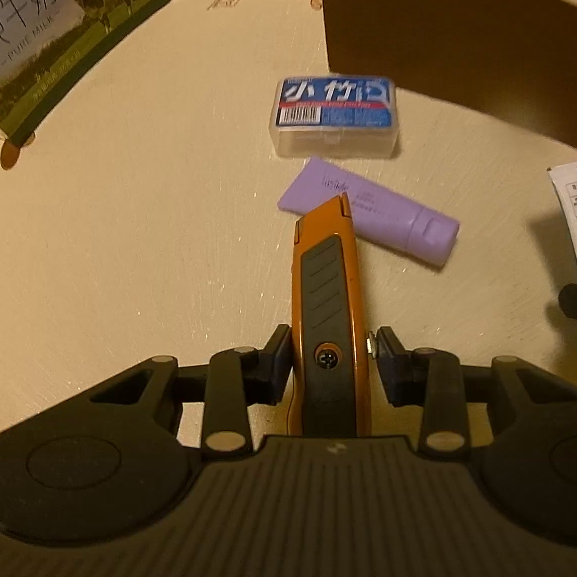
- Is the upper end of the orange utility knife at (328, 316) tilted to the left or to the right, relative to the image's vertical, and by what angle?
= to the left by 3°
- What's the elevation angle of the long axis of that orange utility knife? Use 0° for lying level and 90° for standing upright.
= 4°
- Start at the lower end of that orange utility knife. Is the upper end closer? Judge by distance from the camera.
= no
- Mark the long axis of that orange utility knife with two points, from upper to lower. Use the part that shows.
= (323, 194) and (334, 438)
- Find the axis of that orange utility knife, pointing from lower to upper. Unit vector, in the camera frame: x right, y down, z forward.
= x=0.00, y=-0.93, z=0.36
